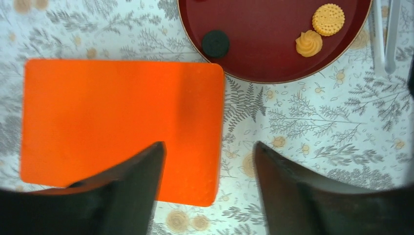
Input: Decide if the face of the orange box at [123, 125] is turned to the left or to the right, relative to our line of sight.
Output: left
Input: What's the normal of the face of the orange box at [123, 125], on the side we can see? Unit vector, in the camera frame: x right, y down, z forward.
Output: [-0.15, -0.01, -0.99]
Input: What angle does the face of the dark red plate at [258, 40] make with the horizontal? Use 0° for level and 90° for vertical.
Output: 1 degree
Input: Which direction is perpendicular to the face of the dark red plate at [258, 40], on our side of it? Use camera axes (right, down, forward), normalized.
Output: [-0.11, -0.01, -0.99]
